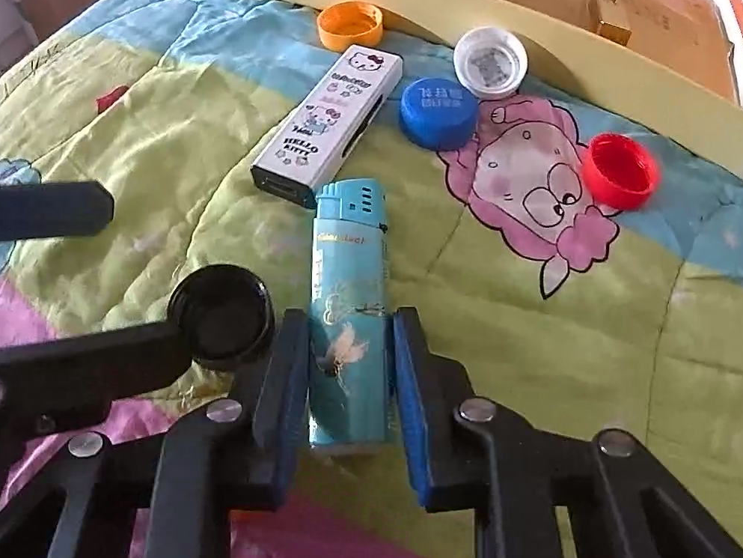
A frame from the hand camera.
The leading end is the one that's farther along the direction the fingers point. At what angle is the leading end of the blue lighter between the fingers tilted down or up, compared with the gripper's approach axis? Up by 41°
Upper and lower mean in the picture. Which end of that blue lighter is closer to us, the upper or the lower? The lower end
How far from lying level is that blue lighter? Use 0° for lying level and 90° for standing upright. 2°
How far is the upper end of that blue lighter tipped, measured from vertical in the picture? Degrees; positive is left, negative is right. -1
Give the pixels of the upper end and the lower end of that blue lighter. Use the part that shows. (351, 179) and (347, 453)
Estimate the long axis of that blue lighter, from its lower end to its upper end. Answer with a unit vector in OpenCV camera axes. (-0.01, -0.91, 0.41)
